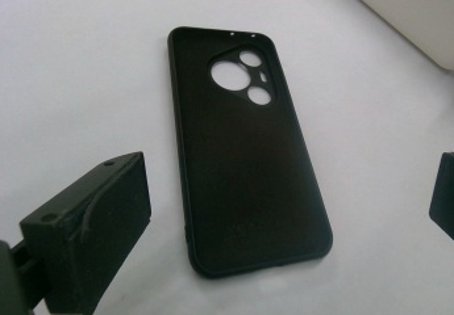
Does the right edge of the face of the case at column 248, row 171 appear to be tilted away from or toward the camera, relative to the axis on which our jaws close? Away
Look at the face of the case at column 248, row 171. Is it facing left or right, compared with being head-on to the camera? Right
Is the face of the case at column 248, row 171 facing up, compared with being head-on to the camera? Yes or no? Yes
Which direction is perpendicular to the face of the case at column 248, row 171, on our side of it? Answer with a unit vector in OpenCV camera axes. (0.17, -0.49, -0.85)
